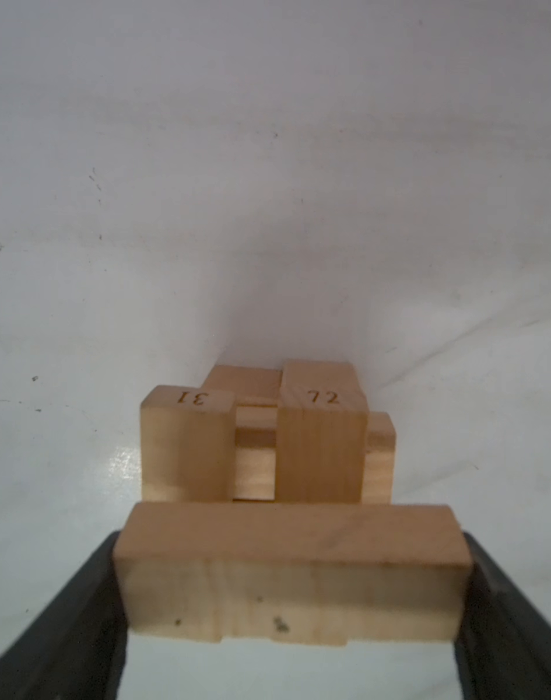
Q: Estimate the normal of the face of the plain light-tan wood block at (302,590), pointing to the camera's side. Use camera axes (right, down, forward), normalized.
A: [-0.05, 0.37, -0.93]
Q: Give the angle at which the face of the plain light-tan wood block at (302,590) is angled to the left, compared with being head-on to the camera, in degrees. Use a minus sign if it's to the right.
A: 0
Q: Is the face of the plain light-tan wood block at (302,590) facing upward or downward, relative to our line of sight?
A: Downward.
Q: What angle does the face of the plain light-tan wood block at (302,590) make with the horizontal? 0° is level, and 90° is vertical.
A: 5°.
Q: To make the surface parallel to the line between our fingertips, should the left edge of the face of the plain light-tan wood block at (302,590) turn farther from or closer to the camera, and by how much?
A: Turn it closer to the camera by 2°.
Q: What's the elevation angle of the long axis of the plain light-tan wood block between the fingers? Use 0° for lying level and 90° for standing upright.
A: 1°.
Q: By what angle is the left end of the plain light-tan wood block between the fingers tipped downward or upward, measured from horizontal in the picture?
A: Downward by 1°.
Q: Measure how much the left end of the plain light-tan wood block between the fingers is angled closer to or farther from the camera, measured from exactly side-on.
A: Farther from the camera by 2°.
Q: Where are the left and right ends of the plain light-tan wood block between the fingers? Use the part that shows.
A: (108,577) and (473,572)
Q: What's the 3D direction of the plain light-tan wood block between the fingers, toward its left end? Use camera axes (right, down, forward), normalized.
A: [-1.00, 0.03, 0.06]
